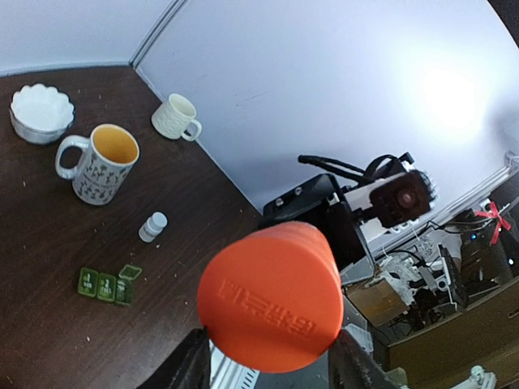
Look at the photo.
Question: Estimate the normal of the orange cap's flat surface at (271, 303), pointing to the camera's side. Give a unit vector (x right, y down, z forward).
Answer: [-0.18, -0.05, -0.98]

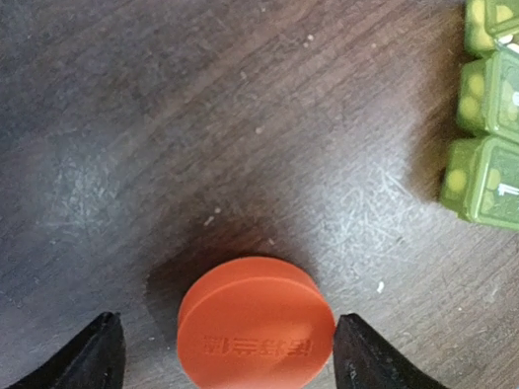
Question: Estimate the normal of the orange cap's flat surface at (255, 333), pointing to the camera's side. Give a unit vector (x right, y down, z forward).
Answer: [0.11, 0.10, -0.99]

